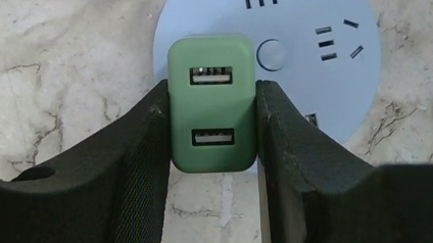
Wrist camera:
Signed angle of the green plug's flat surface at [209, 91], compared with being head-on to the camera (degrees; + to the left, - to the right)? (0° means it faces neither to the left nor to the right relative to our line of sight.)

2

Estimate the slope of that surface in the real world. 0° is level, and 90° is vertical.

9 deg

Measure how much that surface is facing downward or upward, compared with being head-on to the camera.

Down by 6 deg

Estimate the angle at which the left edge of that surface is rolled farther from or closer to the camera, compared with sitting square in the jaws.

0 deg

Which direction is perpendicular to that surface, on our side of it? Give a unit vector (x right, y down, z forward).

x=-0.03, y=0.16, z=-0.99

